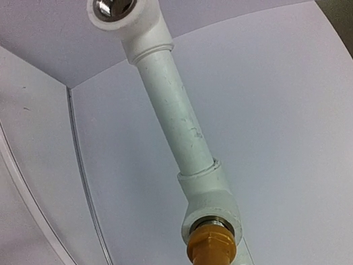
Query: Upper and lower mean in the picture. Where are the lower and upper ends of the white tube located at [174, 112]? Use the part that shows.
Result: [199, 172] and [151, 53]
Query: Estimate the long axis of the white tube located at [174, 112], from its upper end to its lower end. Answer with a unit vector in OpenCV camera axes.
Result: x=0.38, y=0.92, z=0.09
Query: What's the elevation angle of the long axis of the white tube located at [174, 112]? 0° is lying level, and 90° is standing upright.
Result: 1 degree.
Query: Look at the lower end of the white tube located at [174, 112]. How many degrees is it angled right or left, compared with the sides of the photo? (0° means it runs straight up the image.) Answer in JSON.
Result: {"direction": "right", "degrees": 22}
